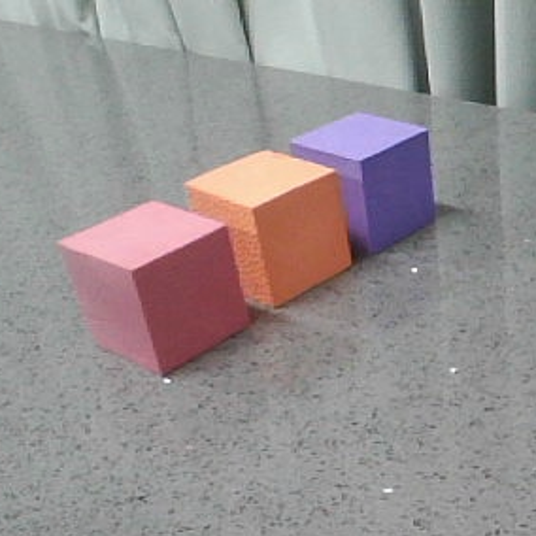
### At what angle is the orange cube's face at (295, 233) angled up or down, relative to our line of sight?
down by 16°

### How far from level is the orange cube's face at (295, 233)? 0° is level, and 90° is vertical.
89°

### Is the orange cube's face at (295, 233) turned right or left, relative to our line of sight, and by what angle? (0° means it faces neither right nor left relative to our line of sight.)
right by 42°

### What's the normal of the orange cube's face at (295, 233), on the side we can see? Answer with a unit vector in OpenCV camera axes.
x=0.63, y=0.23, z=-0.74

